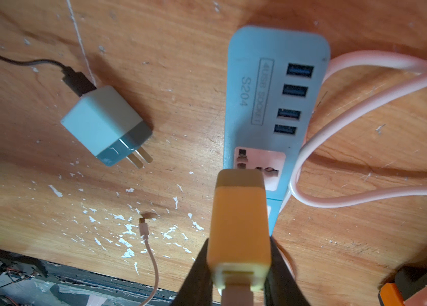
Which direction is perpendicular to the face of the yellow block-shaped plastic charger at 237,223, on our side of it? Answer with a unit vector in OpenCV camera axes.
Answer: (-0.18, -0.63, -0.76)
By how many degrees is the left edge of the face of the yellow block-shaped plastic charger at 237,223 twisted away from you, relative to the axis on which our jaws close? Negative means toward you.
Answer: 4
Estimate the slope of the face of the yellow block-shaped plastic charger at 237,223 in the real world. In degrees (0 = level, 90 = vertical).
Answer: 74 degrees.
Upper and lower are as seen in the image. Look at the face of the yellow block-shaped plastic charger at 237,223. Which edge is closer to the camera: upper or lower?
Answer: Lower.
